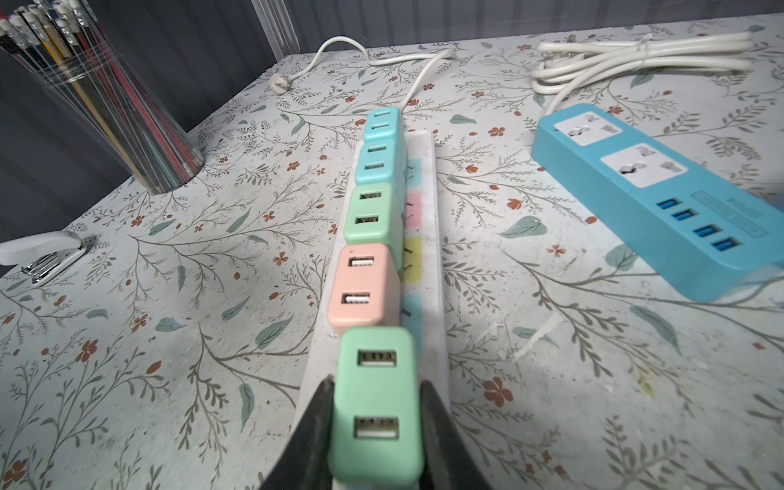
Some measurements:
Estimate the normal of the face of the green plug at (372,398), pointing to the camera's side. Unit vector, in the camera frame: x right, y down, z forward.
(0.04, -0.66, -0.75)
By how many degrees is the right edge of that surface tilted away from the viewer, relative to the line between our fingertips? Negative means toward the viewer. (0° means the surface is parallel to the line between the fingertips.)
0
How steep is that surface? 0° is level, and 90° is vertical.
13 degrees
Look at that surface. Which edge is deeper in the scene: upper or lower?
the upper edge
